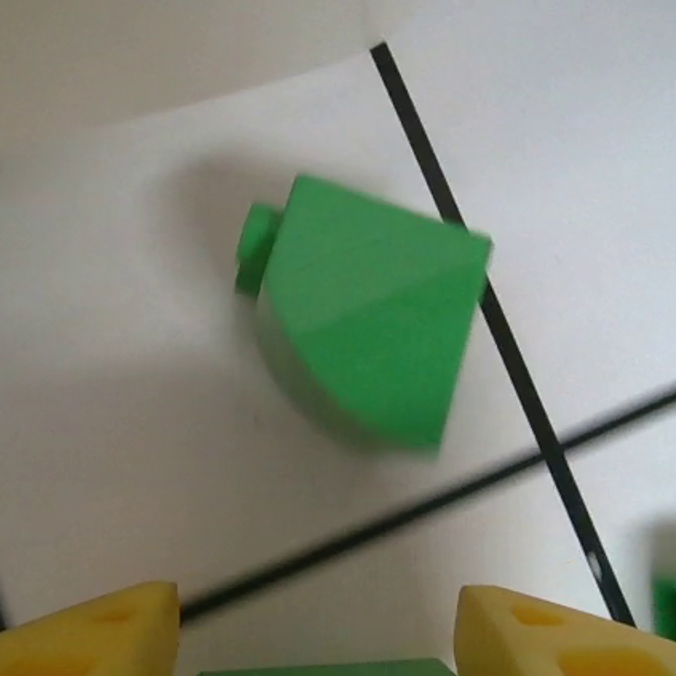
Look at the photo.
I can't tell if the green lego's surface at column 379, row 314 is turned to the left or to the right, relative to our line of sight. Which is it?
Right.
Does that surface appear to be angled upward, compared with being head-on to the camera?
Yes.
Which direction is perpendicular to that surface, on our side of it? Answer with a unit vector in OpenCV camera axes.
[0.17, -0.20, -0.96]
